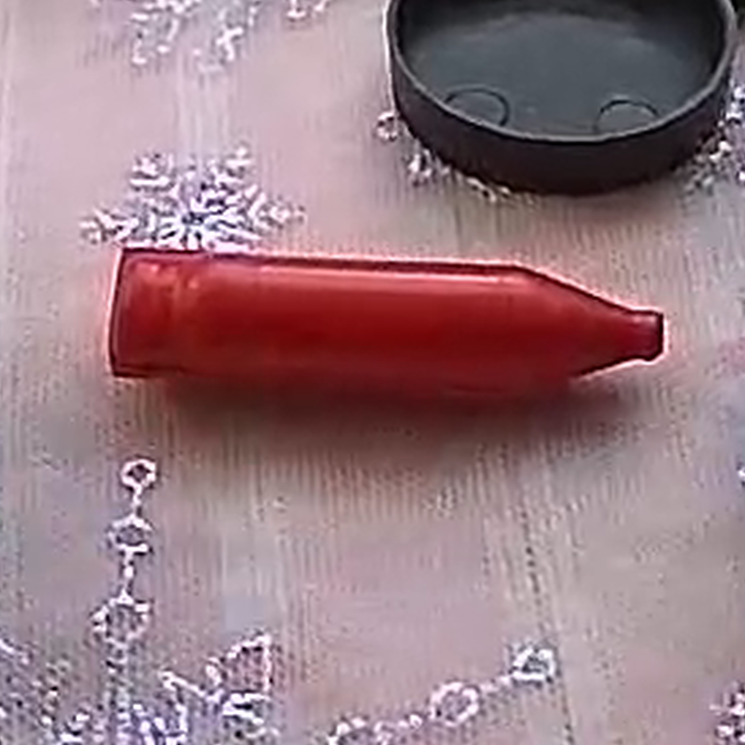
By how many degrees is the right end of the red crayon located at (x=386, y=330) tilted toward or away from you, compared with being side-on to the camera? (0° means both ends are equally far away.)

2° toward me.

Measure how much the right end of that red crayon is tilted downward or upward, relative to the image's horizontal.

3° downward.

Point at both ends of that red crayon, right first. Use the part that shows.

(x=662, y=340) and (x=110, y=314)

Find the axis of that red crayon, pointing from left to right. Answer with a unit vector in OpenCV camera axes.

(1.00, 0.05, -0.05)

